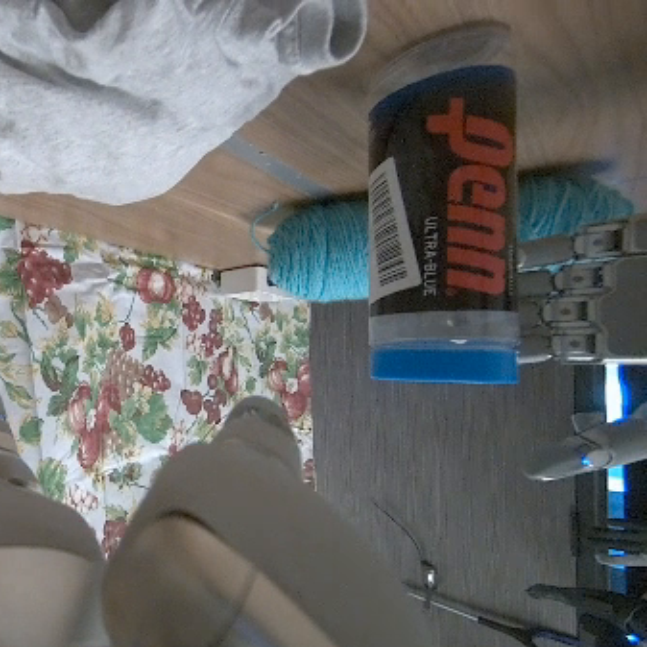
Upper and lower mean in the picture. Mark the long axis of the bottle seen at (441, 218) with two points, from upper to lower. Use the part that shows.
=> (445, 33) and (437, 381)
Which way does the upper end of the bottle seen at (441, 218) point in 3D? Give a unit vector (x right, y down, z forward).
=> x=0.00, y=-1.00, z=0.08
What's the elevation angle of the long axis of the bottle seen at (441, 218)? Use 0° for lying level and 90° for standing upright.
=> 88°
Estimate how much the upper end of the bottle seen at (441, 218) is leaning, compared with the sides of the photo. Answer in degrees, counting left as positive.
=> -1
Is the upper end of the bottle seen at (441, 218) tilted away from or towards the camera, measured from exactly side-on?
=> away
